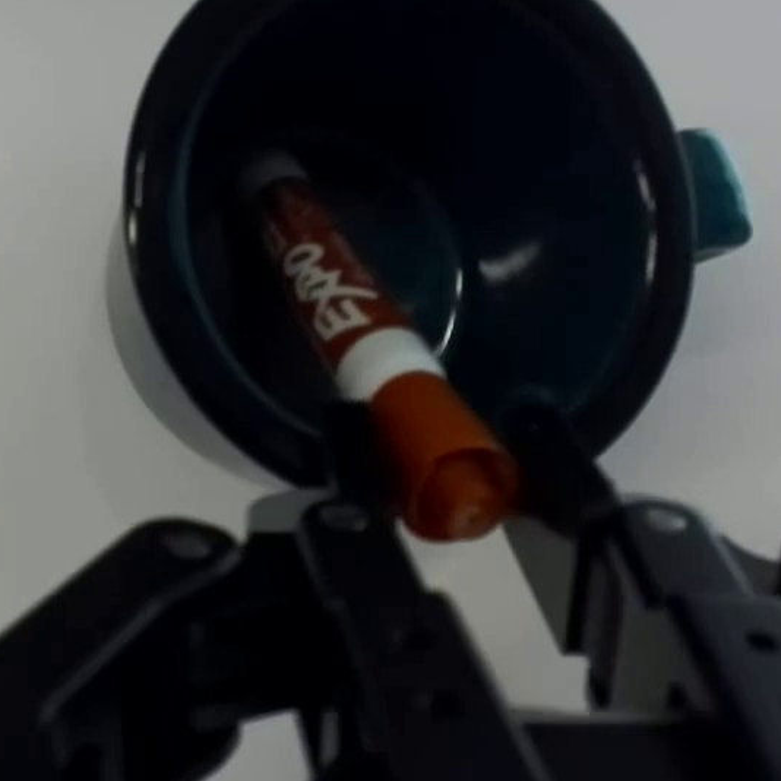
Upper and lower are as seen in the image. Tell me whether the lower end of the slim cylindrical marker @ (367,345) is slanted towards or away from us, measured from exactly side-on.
Towards.
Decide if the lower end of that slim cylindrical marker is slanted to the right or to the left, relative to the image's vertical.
Right.
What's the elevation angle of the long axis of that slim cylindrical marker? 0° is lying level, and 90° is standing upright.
49°.
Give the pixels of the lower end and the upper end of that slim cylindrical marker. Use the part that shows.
(483,534) and (253,159)
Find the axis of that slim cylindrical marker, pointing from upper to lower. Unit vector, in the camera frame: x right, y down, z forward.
[0.35, 0.59, -0.73]
